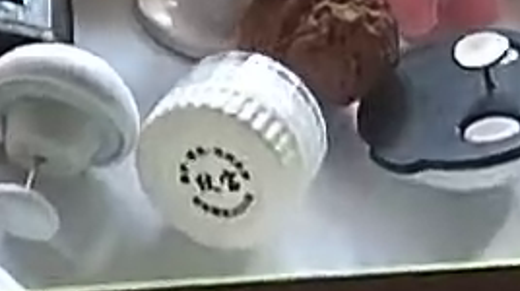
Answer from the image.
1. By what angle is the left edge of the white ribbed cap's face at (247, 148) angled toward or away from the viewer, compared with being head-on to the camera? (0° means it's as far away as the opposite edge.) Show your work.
Normal (right, down, forward): (-0.28, 0.38, -0.88)
Result: 18° away from the viewer
